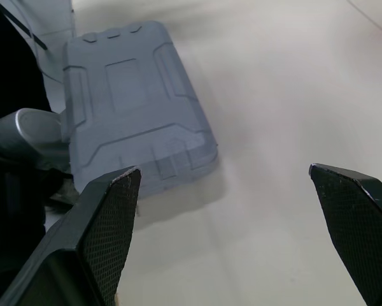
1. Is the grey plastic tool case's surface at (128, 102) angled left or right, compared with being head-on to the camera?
Left.
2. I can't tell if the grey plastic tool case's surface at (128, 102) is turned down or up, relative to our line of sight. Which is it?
Up.
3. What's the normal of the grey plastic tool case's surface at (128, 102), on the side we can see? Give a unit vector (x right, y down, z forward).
(-0.10, -0.50, -0.86)
